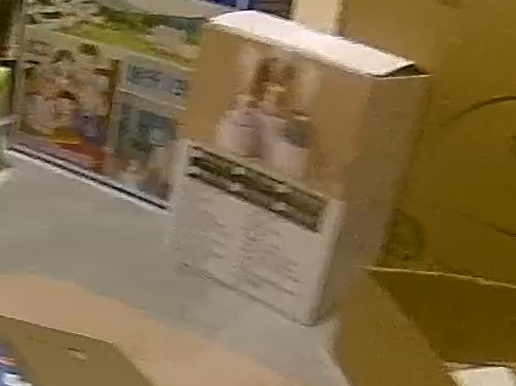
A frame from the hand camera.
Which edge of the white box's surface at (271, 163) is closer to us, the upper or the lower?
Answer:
upper
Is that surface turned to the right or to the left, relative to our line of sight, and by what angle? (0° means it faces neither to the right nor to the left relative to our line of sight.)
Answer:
left by 26 degrees
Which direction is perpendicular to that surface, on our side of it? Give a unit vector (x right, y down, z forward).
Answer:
x=-0.45, y=0.17, z=-0.88
